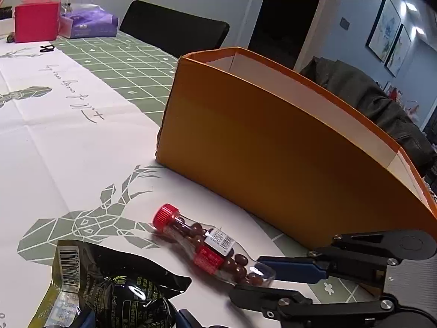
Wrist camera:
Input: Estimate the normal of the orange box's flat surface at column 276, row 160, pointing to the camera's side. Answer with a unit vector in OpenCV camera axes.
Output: [-0.30, 0.42, -0.86]
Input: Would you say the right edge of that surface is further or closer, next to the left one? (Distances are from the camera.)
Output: Closer.
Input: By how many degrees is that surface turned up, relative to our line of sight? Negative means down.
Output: -23
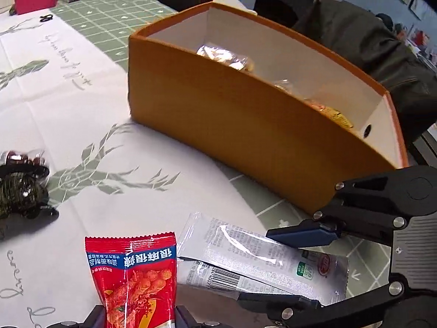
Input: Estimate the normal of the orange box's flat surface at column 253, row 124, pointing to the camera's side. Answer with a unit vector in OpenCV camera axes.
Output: [-0.39, 0.61, -0.69]
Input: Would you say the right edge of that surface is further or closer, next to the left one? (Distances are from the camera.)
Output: Closer.
